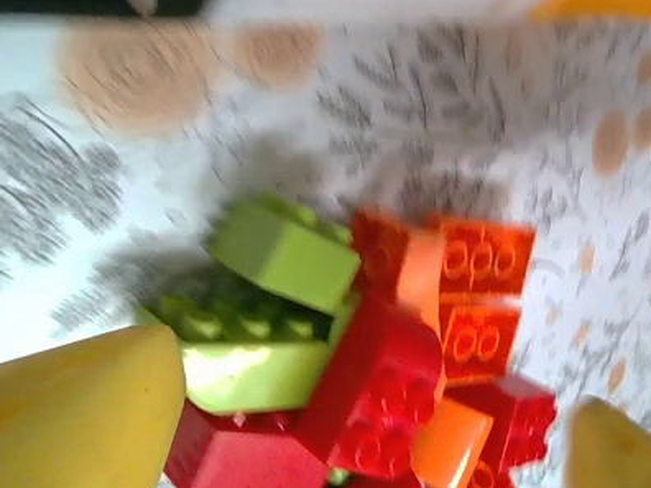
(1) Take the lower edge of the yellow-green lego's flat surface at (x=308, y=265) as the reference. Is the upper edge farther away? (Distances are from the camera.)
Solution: no
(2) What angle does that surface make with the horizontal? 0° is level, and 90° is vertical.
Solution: 1°
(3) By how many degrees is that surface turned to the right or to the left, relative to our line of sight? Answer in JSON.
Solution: {"direction": "right", "degrees": 35}
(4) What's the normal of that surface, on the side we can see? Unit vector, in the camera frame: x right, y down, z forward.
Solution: (0.56, 0.27, -0.78)
